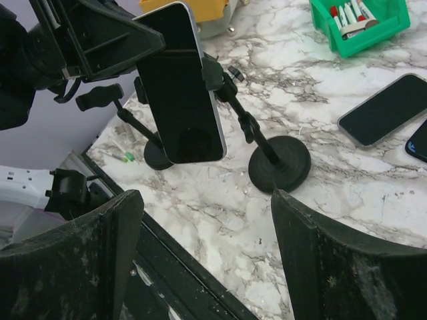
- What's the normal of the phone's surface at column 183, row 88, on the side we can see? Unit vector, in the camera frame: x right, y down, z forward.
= (-0.26, 0.43, -0.87)
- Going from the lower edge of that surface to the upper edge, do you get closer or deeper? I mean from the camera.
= closer
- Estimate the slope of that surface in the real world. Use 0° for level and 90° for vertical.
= 54 degrees
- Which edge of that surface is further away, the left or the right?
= the left edge
